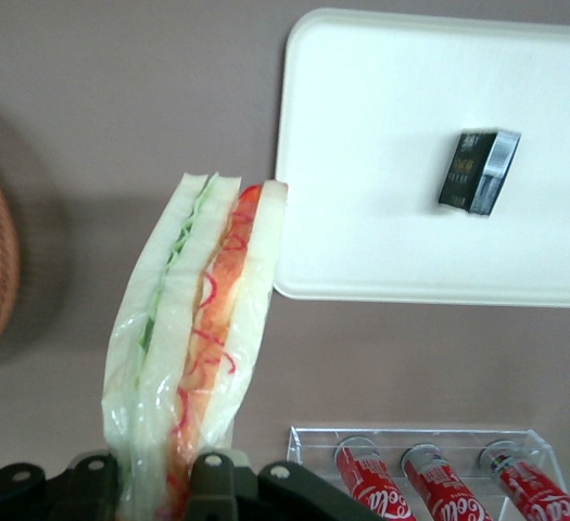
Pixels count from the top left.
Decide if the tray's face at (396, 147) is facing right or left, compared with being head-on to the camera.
right

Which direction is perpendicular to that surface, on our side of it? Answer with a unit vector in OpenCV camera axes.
[0.18, 0.28, -0.94]

